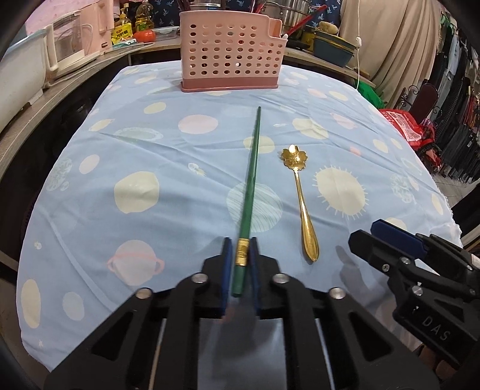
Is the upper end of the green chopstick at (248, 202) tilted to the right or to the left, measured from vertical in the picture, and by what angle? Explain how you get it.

Ends: upper (259, 106); lower (236, 296)
Result: 7 deg right

